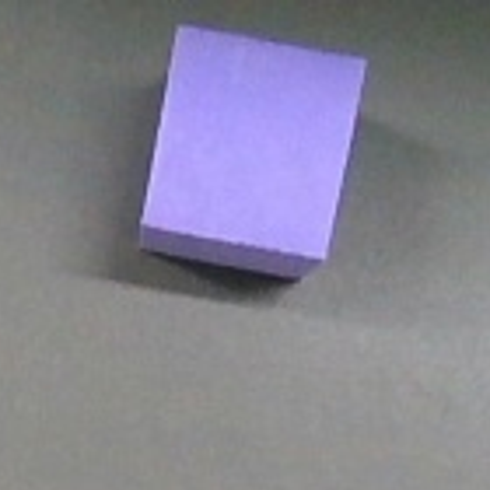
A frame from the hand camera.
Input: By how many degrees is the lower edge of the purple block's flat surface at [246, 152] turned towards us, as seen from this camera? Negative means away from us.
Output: 8
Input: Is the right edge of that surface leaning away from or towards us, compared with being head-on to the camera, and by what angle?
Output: 2 degrees away from us
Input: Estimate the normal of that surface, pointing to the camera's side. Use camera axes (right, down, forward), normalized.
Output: x=0.03, y=-0.07, z=-1.00
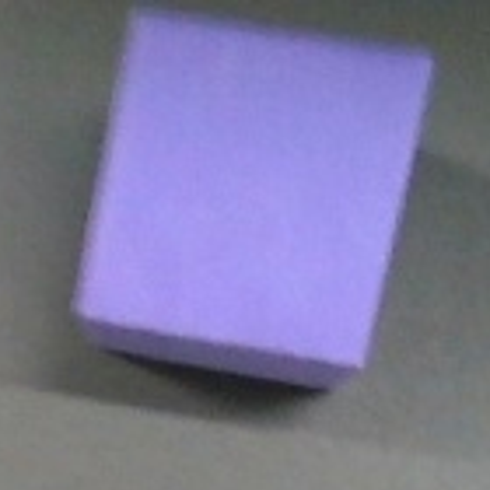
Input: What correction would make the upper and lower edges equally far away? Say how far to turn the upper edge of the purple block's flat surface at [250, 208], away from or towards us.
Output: Turn it 9 degrees towards us
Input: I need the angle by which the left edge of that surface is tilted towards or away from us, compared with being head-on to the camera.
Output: 1 degree away from us
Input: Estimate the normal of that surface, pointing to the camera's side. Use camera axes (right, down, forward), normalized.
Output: x=-0.02, y=-0.13, z=-0.99
